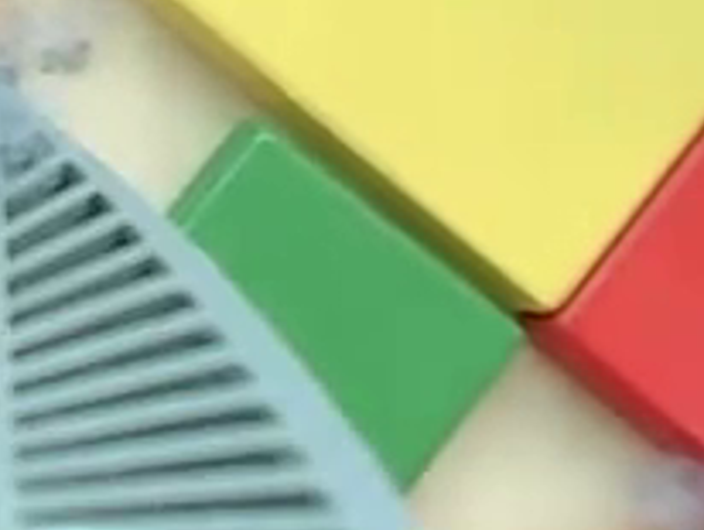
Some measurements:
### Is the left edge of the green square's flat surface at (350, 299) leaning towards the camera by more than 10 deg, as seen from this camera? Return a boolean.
True

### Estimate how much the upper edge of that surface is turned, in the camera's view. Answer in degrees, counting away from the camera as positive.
0

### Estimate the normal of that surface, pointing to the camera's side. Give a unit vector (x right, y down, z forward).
x=0.37, y=-0.02, z=-0.93

